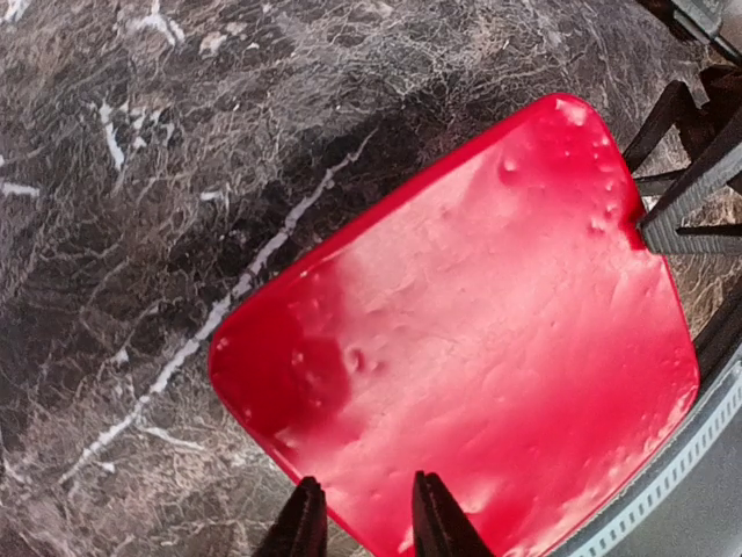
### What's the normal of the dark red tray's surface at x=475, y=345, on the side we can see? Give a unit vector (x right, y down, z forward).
(0.16, 0.07, -0.99)

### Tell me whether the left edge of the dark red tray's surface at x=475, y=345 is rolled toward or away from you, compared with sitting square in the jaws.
Toward

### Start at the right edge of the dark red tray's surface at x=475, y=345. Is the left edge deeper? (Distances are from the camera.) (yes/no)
No

